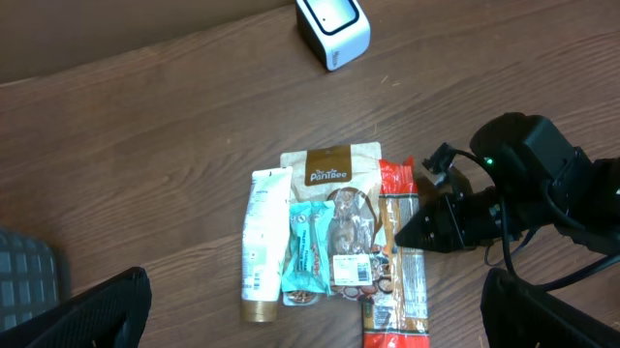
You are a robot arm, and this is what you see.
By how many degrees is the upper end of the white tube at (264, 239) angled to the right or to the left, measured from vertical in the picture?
6 degrees right
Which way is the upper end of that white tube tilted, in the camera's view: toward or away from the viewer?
away
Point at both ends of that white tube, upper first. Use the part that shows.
(272, 165) and (256, 320)
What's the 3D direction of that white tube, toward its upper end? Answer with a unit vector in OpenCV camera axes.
[0.06, -0.93, 0.36]
